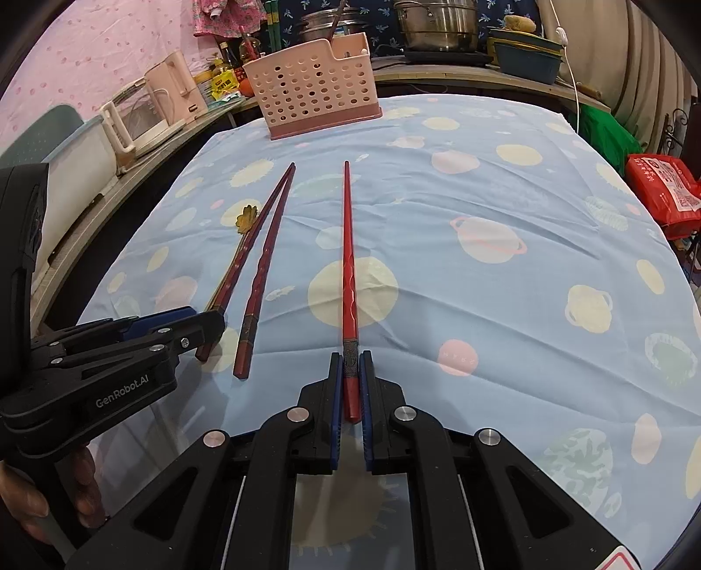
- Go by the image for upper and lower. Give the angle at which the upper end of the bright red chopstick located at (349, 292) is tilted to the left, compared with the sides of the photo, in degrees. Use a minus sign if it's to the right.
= 1
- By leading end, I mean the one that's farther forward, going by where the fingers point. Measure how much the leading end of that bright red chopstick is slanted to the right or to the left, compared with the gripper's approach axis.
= left by 2°
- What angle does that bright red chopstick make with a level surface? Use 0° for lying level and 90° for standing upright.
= 2°
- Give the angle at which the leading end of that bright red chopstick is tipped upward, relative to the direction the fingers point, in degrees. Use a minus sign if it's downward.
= 36
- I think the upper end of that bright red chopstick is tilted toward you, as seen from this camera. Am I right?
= nope
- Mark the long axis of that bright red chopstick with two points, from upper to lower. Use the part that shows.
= (346, 161) and (352, 423)
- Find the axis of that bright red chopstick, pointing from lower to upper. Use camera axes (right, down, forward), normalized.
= x=-0.02, y=-0.76, z=0.65
